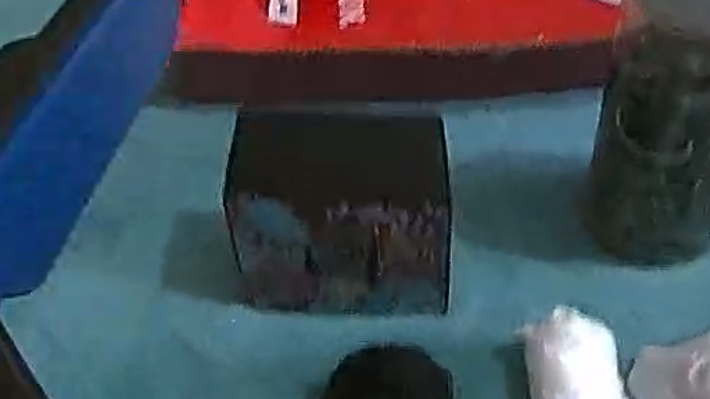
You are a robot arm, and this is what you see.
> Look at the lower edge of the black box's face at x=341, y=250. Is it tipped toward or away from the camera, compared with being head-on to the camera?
Away from the camera
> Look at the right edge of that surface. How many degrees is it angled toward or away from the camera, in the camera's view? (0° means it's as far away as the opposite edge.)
2° toward the camera
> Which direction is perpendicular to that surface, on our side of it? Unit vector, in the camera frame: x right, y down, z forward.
(-0.01, 0.75, -0.66)
